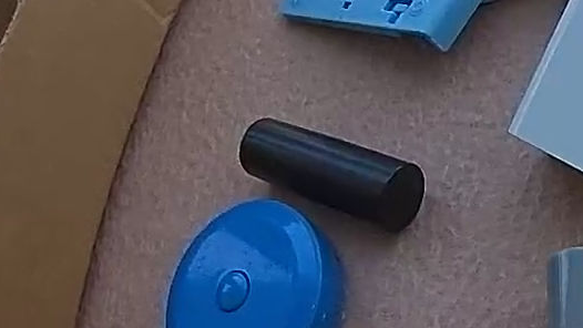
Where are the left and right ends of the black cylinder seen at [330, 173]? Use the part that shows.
[241, 139] and [420, 207]
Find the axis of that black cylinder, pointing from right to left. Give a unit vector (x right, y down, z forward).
(-0.69, -0.27, 0.68)
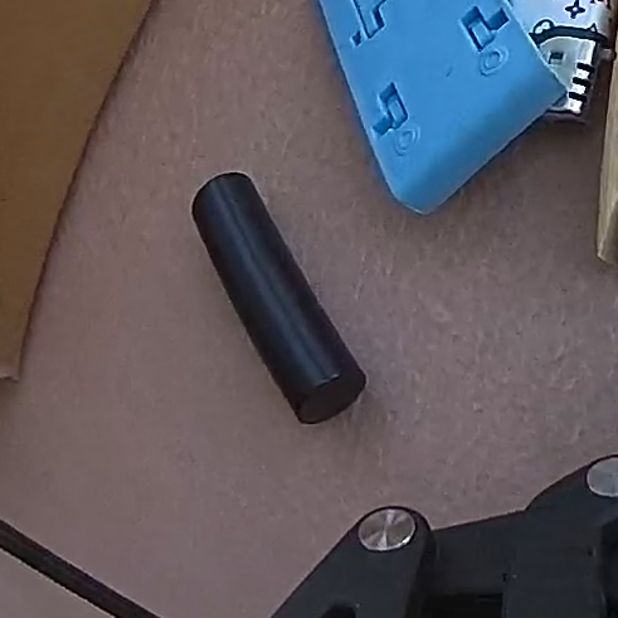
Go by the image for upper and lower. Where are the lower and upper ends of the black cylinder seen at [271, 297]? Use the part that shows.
[339, 412] and [213, 177]
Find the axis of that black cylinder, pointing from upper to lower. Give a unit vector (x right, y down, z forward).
(0.47, 0.76, -0.45)
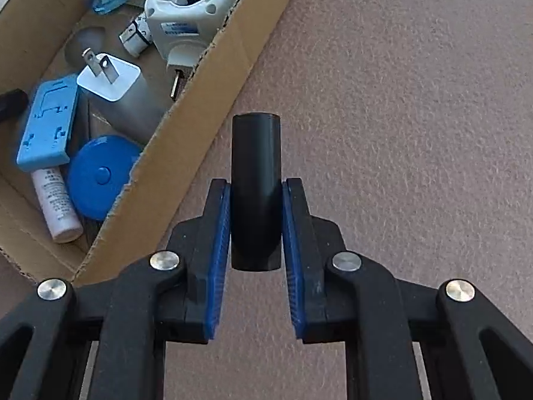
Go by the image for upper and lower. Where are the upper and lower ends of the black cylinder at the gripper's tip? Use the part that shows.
[257, 113] and [256, 271]
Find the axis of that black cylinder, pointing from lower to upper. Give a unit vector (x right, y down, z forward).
(0.01, -1.00, -0.07)
